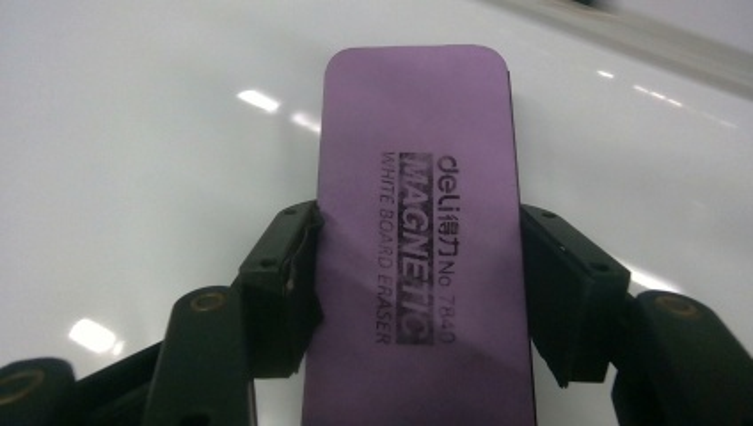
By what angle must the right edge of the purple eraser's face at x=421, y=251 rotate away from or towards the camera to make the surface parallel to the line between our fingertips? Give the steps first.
Normal (right, down, forward): x=-0.08, y=-0.21, z=-0.97
Line between the fingertips: x=1.00, y=0.01, z=0.01
Result: Turn it 5 degrees away from the camera.
